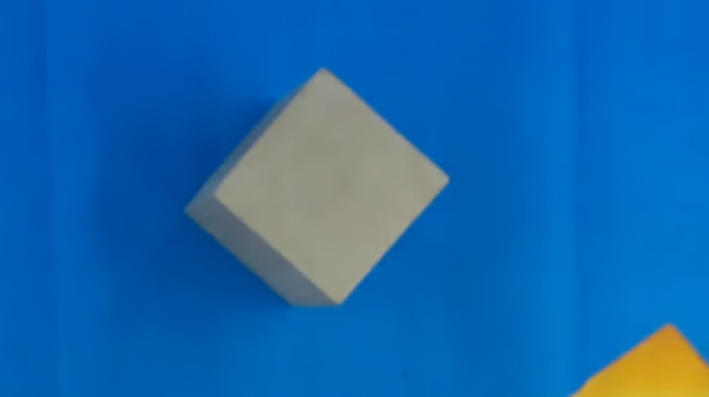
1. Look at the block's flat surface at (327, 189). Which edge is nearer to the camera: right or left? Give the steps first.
Normal (right, down, forward): (0.27, -0.11, -0.95)
Result: The left edge
